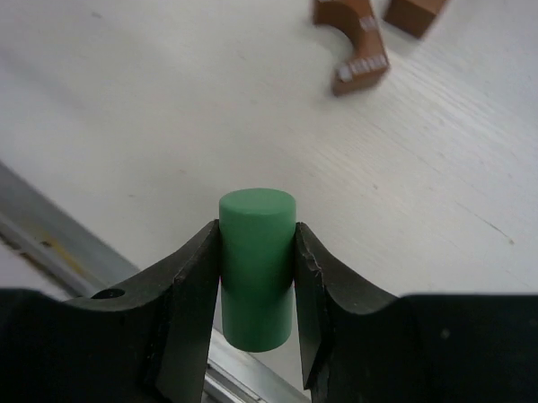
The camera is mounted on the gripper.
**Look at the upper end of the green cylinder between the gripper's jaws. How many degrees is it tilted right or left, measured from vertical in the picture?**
right by 2°

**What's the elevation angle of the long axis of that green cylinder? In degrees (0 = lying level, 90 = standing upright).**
19°

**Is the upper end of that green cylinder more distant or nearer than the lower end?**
nearer

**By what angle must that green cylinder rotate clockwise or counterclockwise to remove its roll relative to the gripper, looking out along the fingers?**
turn it counterclockwise by 2°

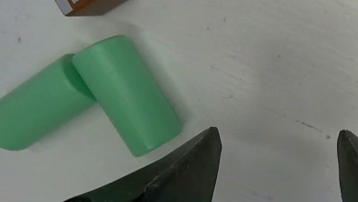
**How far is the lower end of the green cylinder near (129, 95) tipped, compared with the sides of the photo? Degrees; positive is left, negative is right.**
-32

